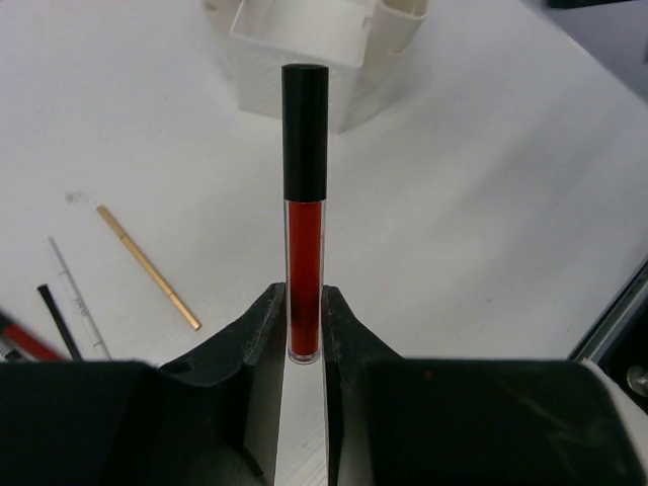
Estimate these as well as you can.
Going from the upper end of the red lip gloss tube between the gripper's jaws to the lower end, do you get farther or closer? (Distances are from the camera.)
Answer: Farther
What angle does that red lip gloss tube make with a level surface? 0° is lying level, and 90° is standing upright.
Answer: 45°
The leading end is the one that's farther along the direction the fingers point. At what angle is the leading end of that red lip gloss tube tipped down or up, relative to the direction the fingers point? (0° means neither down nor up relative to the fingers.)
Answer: Up by 66°
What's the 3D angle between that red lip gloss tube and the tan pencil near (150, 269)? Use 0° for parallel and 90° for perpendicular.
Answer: 56°
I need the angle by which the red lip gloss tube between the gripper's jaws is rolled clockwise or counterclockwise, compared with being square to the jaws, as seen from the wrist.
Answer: Clockwise by 2°
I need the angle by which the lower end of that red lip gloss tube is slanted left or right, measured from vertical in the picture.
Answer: Left by 1°
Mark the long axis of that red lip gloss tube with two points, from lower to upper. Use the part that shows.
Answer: (303, 363) and (306, 64)
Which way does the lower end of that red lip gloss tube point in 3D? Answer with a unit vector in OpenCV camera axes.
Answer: (-0.03, 0.90, 0.43)
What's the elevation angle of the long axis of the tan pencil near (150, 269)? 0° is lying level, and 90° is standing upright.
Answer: 0°
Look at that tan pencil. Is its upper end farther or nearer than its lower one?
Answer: Farther
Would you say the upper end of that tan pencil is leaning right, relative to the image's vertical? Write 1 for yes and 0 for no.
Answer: 0
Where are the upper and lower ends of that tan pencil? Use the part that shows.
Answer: (98, 206) and (199, 328)
